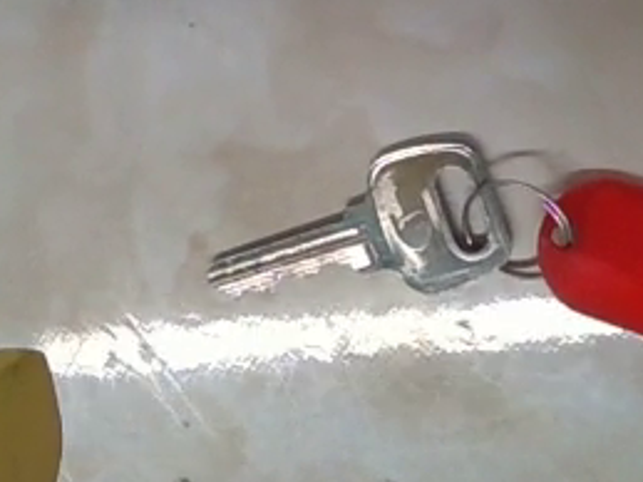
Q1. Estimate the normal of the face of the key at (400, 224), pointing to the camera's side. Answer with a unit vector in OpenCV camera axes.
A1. (-0.25, 0.37, -0.90)

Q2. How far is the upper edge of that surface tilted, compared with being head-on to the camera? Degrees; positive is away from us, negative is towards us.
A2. -21

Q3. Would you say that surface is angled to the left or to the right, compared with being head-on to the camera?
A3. left

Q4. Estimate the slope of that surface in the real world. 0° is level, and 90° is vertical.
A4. 0°

